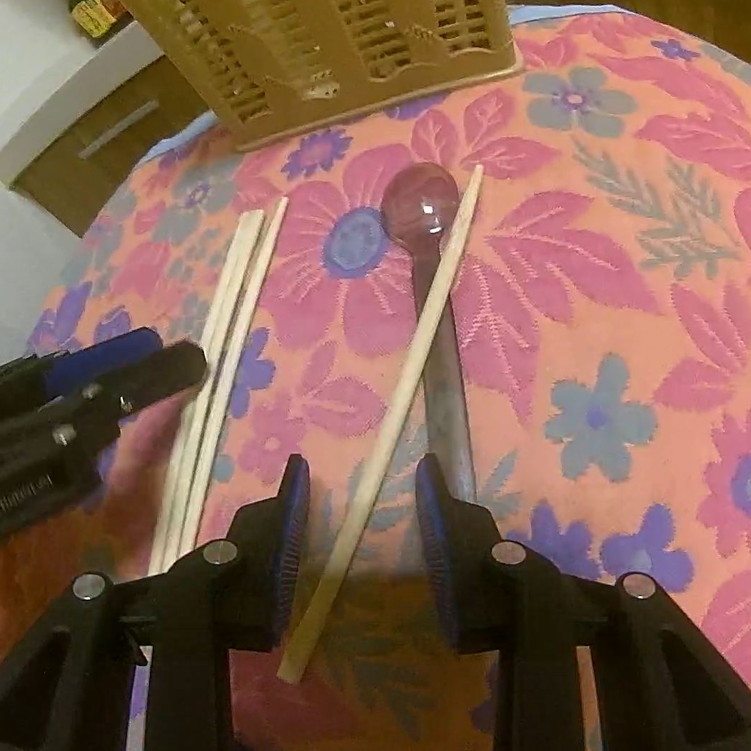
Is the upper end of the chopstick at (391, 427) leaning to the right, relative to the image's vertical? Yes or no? yes
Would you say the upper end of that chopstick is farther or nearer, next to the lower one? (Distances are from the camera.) farther
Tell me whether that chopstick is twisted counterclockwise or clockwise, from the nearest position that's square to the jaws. CW
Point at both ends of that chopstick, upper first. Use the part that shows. (482, 166) and (288, 682)
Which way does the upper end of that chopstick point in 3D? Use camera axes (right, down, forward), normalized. [0.35, -0.90, 0.24]
